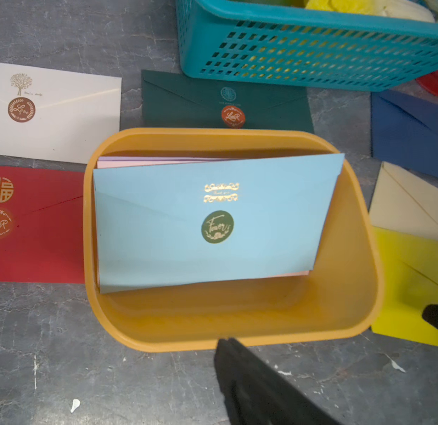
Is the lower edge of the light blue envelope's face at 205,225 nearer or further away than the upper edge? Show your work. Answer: Normal (right, down, forward): x=0.49, y=0.32, z=-0.81
Result: Further away
